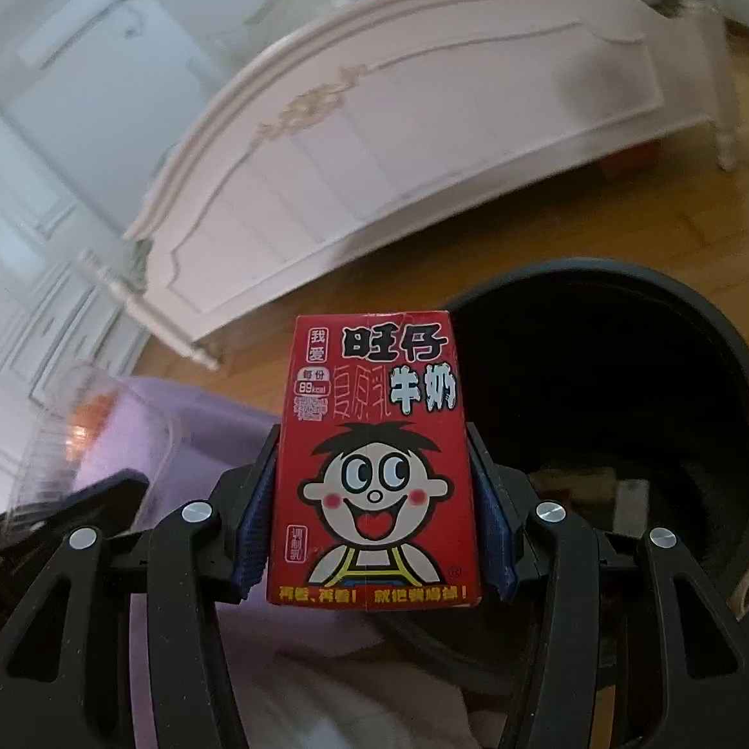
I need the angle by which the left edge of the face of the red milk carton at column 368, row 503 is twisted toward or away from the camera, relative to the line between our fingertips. 3° away
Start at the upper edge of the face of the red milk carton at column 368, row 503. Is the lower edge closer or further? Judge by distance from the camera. closer
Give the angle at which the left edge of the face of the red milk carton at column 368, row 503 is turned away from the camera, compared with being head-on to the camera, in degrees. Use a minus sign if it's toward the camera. 3
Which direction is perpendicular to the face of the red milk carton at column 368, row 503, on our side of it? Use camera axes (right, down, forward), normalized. [-0.04, -0.47, -0.88]
